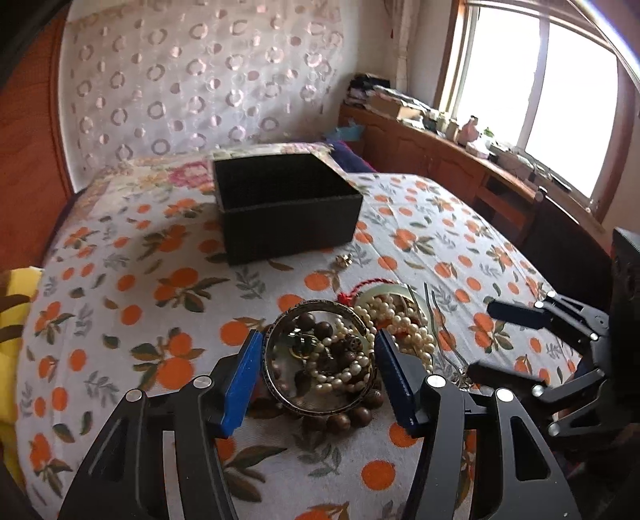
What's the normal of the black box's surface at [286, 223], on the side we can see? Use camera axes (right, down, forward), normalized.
[0.39, 0.66, -0.64]
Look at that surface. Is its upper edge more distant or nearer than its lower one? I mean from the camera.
nearer
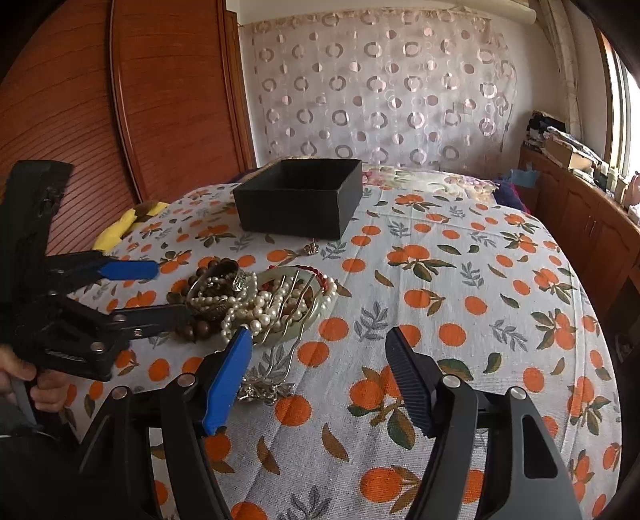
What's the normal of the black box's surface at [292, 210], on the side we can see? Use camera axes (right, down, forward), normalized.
[-0.34, 0.60, -0.73]
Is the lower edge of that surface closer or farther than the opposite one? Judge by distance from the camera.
farther
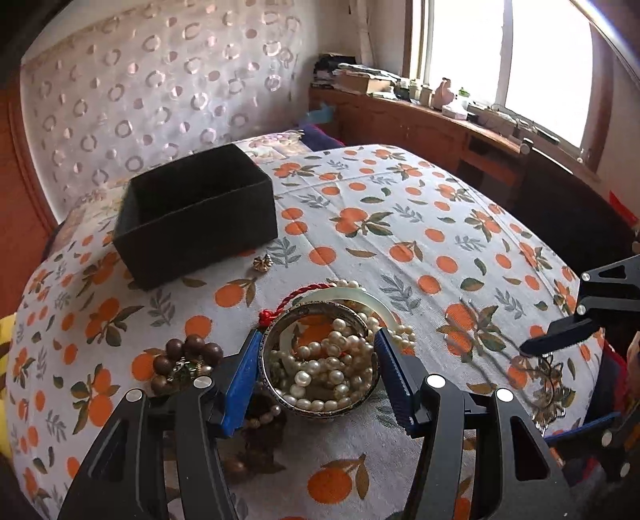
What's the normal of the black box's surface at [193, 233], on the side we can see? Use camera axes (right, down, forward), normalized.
[0.49, 0.63, -0.61]
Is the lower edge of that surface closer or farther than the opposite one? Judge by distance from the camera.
farther
